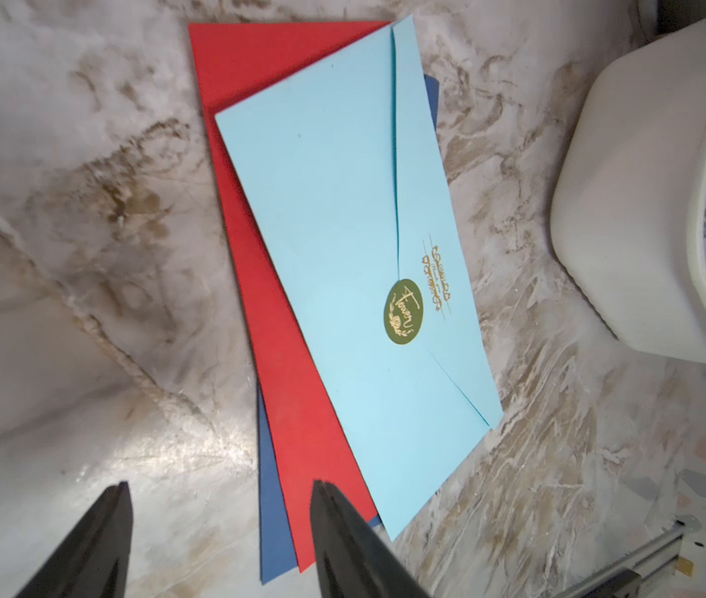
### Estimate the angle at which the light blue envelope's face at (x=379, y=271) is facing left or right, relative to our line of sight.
Right by 50°

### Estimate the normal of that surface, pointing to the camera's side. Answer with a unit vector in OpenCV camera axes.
x=0.72, y=0.09, z=-0.69

